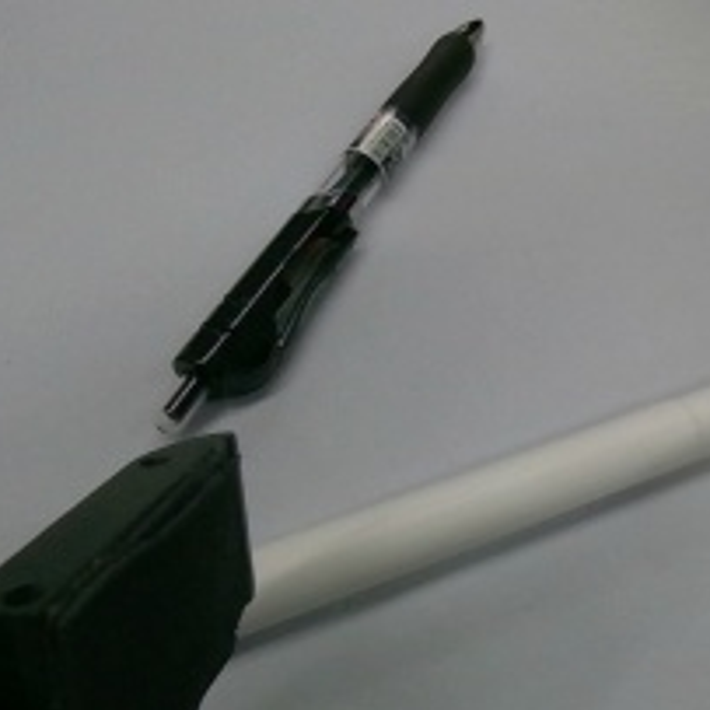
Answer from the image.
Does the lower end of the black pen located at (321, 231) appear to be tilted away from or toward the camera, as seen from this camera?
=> toward the camera
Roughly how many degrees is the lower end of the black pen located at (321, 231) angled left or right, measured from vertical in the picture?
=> 36 deg left
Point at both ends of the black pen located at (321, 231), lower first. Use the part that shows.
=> (173, 436) and (476, 18)
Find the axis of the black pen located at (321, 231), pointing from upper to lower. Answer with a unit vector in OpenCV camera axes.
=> x=-0.44, y=0.73, z=-0.52
